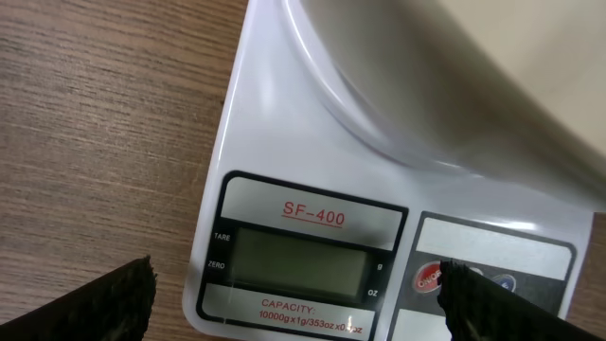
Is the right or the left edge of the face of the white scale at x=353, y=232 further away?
The right edge
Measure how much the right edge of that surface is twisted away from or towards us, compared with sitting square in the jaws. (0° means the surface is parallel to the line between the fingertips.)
Away from us by 5 deg
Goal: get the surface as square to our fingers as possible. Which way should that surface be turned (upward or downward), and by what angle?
Turn it downward by 22 deg
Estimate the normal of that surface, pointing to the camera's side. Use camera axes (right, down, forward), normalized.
x=0.09, y=0.06, z=-0.99
